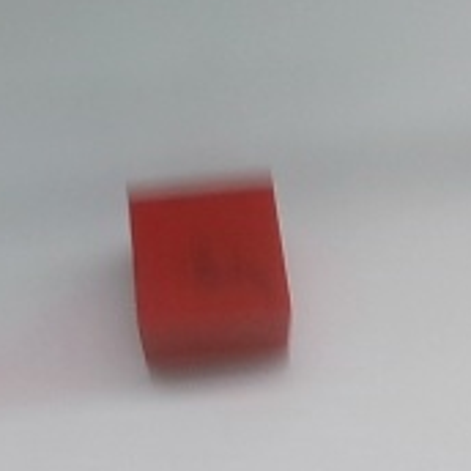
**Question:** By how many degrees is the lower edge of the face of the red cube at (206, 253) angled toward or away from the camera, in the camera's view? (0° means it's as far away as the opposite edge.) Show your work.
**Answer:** Normal (right, down, forward): [0.01, -0.08, -1.00]
Result: 4 deg toward.

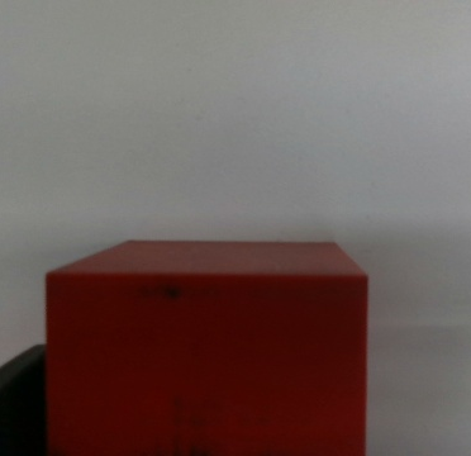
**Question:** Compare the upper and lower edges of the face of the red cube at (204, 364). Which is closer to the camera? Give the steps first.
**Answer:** Normal (right, down, forward): [-0.04, 0.07, -1.00]
Result: Upper.

